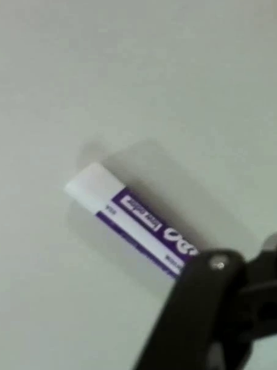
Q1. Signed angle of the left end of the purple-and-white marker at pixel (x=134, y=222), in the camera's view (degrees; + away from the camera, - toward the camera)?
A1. 0

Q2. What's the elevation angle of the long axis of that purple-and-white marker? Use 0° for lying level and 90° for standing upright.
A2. 2°.

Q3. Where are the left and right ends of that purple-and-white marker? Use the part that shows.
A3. (x=79, y=173) and (x=185, y=267)

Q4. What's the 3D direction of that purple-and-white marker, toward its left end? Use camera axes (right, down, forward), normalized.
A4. x=-0.70, y=-0.72, z=0.05

